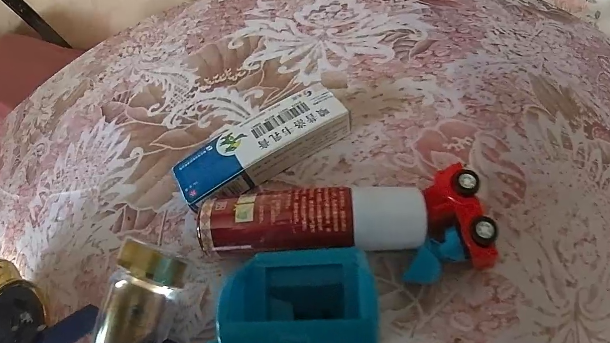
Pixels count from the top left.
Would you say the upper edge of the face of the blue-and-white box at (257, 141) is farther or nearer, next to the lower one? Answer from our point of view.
Farther.
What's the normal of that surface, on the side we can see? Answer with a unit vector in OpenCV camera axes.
x=-0.14, y=-0.48, z=-0.87
